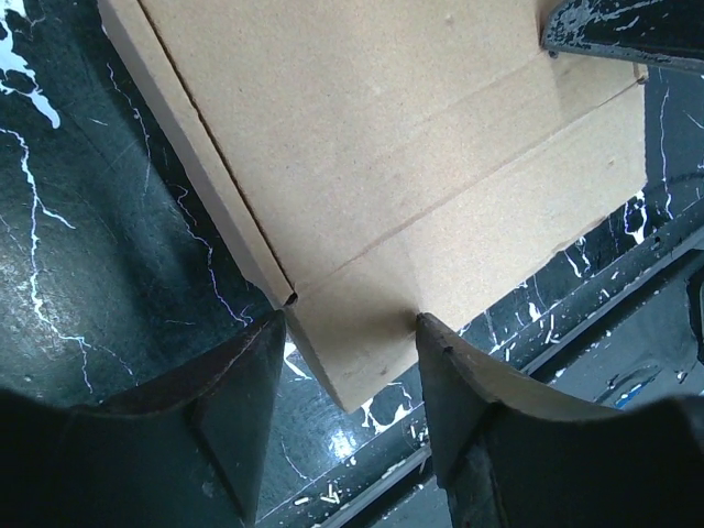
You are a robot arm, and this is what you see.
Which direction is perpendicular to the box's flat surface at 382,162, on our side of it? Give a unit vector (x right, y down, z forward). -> x=0.44, y=0.15, z=-0.88
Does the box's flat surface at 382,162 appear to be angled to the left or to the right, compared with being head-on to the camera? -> Right.
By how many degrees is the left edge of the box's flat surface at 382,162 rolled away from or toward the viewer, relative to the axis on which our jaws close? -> Toward by 26 degrees.
